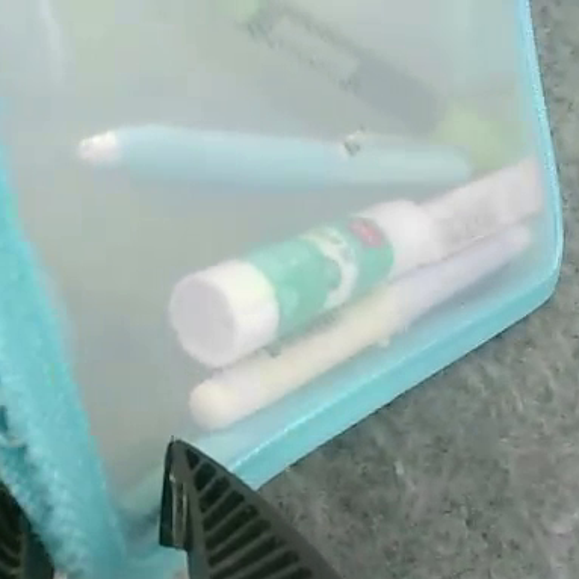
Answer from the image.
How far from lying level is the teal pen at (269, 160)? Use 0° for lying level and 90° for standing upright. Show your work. Ends: right (471, 170); left (79, 150)
Axis, left to right (right, down, forward): [0.76, -0.05, 0.65]
Up: [0.31, -0.19, -0.93]
Result: 21 degrees.
